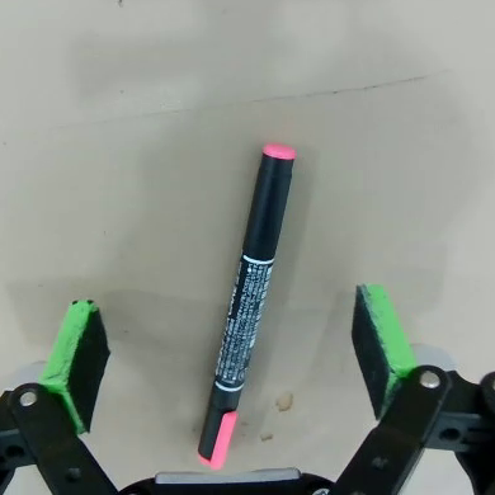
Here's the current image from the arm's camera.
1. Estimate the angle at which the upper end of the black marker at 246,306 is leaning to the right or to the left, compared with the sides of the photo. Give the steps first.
Ends: upper 280,145; lower 207,467
Result: Right by 13 deg.
